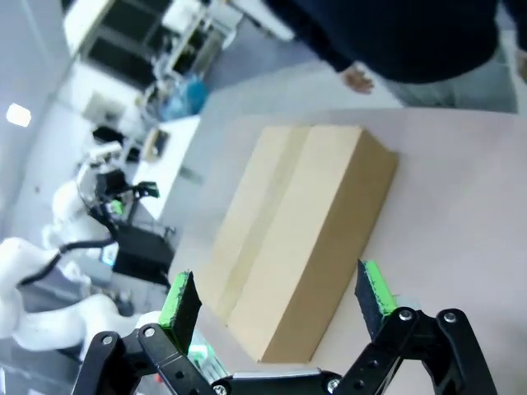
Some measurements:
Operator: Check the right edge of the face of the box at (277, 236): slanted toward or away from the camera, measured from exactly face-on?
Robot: toward
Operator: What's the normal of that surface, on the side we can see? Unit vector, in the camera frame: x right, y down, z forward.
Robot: (-0.77, -0.32, -0.55)
